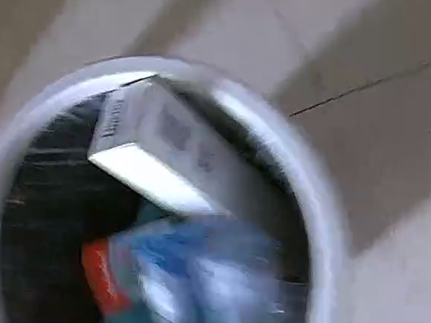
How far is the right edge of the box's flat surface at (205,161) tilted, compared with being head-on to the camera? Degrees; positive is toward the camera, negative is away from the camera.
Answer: -53
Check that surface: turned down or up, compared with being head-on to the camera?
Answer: up
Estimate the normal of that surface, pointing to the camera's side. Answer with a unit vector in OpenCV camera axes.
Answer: (0.80, -0.13, -0.58)
